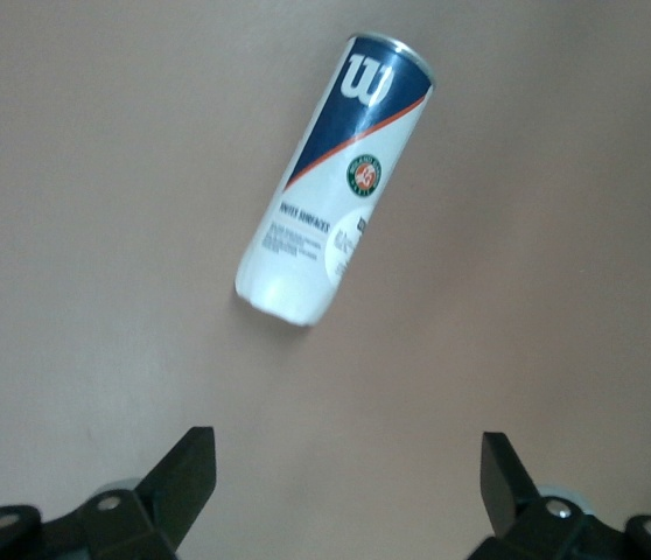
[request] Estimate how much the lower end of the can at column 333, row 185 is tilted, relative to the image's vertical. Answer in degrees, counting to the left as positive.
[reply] 26
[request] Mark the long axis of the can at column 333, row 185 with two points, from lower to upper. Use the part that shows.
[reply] column 271, row 315 and column 402, row 43
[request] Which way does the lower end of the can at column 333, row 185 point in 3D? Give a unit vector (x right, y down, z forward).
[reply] (-0.43, 0.90, 0.07)
